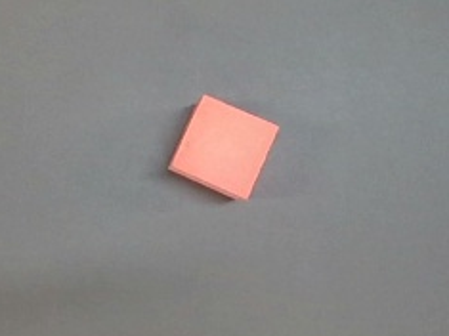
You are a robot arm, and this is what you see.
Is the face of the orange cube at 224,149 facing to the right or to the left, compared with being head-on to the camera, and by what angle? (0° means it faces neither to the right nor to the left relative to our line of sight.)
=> To the right by 3°
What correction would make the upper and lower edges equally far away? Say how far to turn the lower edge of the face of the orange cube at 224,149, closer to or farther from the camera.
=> Turn it farther from the camera by 1°
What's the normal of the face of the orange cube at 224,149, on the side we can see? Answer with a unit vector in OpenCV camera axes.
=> [0.06, 0.00, -1.00]
